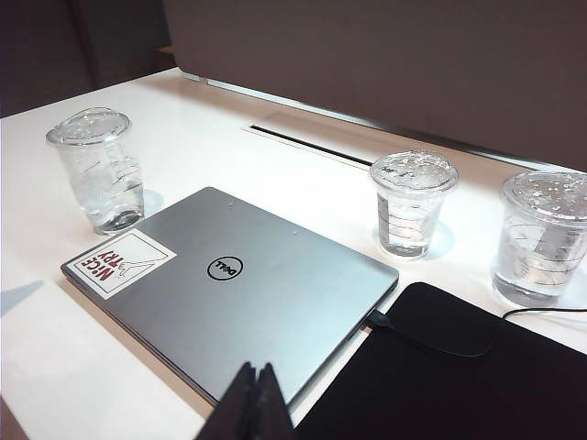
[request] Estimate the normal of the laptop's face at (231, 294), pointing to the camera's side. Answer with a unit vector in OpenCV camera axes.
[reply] (-0.05, -0.81, -0.58)
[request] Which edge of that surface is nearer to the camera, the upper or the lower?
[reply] lower
